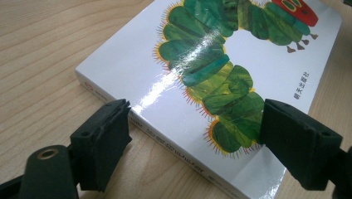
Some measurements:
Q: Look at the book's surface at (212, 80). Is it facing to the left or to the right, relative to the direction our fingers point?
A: right
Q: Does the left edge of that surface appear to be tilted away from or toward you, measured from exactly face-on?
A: toward
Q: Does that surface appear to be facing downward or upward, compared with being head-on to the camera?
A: up
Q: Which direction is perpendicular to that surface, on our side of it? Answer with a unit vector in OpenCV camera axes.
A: x=0.21, y=-0.40, z=-0.89
